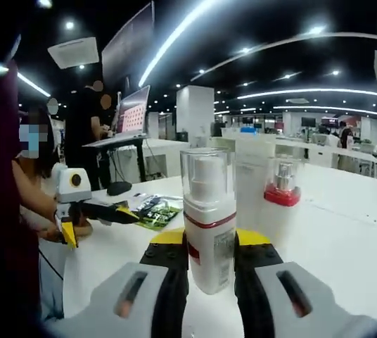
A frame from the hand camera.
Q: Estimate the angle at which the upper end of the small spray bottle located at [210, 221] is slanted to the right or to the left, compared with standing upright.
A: to the left by 3°
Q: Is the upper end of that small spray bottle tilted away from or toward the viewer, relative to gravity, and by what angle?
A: away from the viewer by 7°
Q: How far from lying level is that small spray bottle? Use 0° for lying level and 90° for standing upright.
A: 83°
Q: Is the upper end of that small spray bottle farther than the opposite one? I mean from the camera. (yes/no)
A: no
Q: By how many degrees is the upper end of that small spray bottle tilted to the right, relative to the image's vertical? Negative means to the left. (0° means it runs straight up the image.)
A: -4
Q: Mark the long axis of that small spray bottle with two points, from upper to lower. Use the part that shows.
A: [206, 148] and [215, 293]
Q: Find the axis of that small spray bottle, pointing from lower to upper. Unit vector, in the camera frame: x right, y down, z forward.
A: x=-0.07, y=-0.99, z=-0.13
